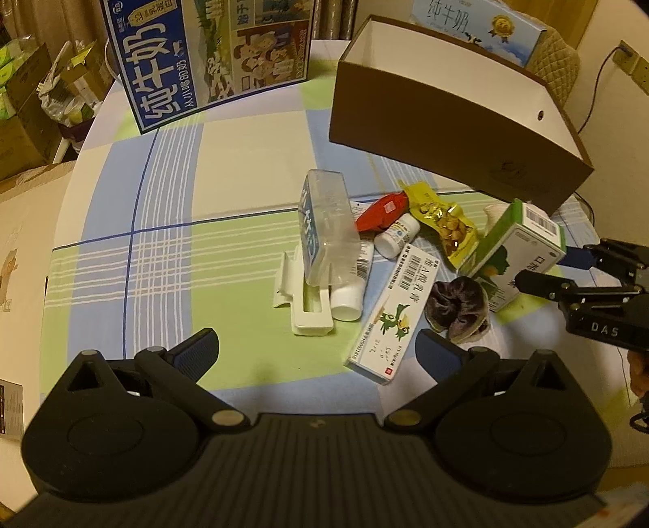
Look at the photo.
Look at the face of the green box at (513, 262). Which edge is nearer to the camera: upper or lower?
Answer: upper
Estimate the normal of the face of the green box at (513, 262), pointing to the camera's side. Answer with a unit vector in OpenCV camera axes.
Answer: [-0.44, 0.74, -0.51]
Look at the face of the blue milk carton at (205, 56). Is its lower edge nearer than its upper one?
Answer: no
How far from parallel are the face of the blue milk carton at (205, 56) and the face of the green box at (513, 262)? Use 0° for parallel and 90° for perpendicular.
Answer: 58°
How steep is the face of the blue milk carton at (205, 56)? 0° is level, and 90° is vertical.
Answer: 89°
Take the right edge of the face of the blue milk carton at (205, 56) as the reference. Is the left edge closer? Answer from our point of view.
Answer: yes
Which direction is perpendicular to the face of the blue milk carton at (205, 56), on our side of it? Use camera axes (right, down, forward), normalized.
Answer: [0.52, 0.80, -0.31]
